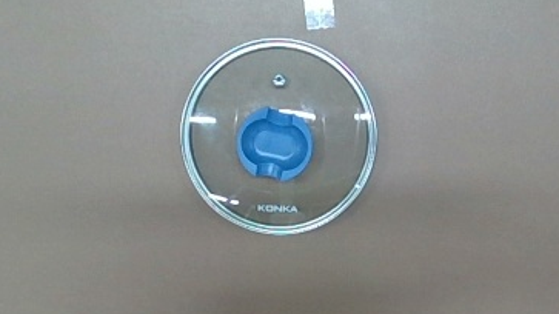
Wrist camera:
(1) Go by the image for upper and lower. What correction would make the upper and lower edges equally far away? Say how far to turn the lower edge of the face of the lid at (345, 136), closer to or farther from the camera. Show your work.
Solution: Normal (right, down, forward): x=-0.05, y=0.13, z=-0.99
Result: turn it 6° closer to the camera
